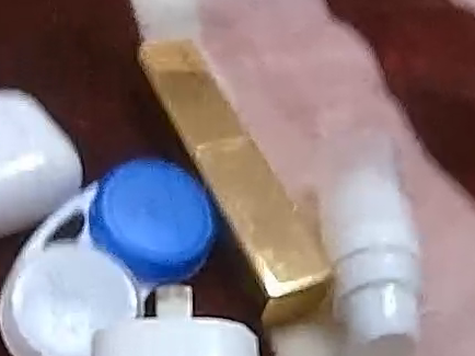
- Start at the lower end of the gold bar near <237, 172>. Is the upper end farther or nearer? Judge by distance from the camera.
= Farther.
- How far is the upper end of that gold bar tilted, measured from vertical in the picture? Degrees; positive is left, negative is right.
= 30
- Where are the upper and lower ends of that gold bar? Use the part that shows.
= <156, 37> and <315, 310>
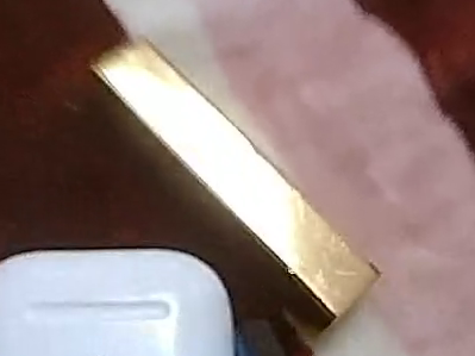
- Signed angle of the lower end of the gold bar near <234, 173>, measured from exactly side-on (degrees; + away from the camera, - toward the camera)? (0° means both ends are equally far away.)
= -11
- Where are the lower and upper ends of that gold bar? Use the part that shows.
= <358, 300> and <108, 49>
